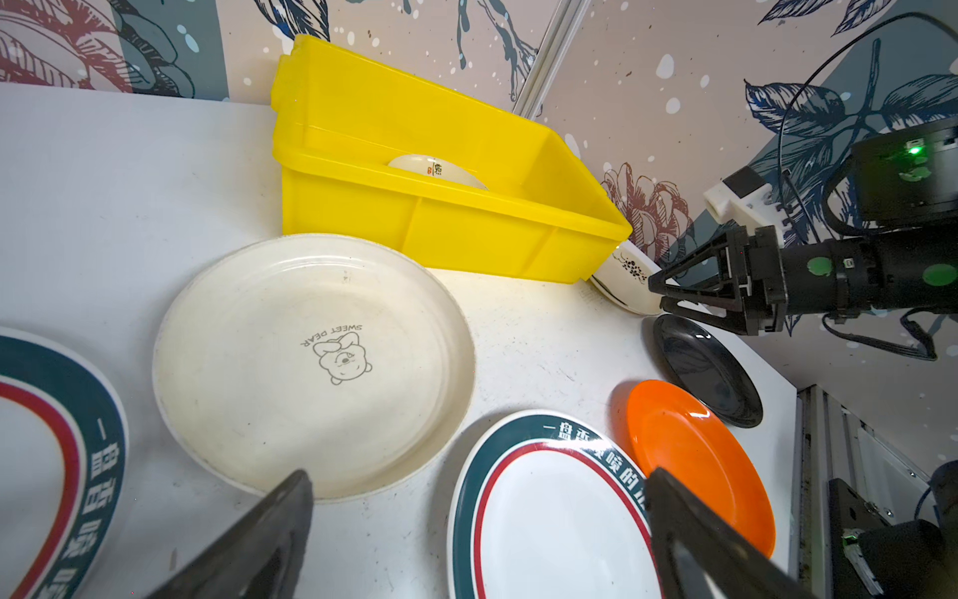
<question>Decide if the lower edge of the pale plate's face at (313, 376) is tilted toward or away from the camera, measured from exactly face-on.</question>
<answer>toward</answer>
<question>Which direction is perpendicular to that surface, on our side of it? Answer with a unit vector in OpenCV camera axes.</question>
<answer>x=0.40, y=-0.66, z=-0.64</answer>
